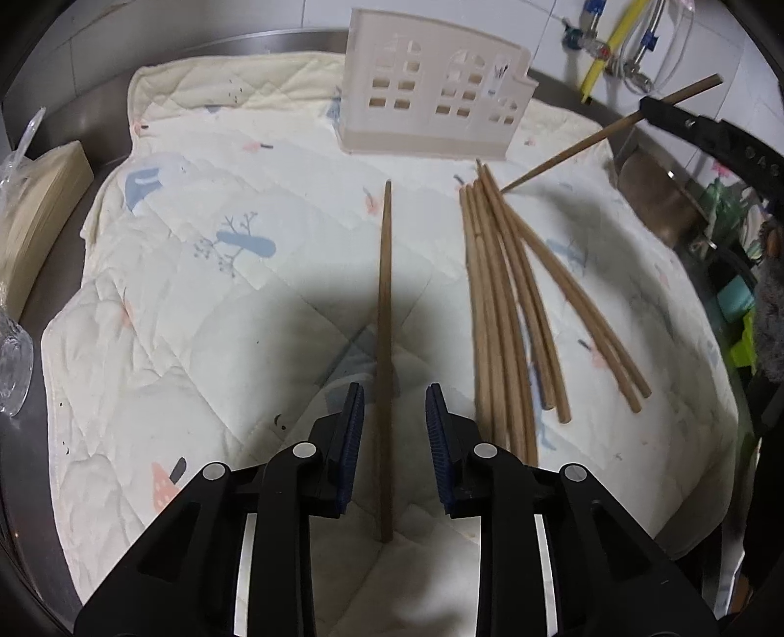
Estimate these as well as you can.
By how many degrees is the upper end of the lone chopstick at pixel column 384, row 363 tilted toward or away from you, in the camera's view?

Away from me by 35 degrees.

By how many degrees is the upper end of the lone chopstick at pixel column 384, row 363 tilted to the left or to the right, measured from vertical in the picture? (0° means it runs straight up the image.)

To the right by 1 degree.

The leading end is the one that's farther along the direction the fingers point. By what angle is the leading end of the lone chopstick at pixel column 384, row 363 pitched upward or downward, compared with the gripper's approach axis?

Upward by 43 degrees.

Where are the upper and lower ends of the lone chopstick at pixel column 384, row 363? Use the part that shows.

column 387, row 180 and column 383, row 543

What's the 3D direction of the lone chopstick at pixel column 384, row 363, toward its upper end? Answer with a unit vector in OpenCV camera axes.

[0.00, -0.85, 0.52]

